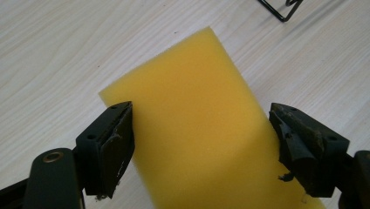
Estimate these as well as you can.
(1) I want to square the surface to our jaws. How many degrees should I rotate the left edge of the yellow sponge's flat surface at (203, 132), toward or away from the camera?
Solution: Turn it 3° toward the camera
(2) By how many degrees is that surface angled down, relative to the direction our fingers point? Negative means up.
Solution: -32
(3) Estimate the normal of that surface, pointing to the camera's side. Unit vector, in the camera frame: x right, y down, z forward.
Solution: [-0.05, -0.25, -0.97]
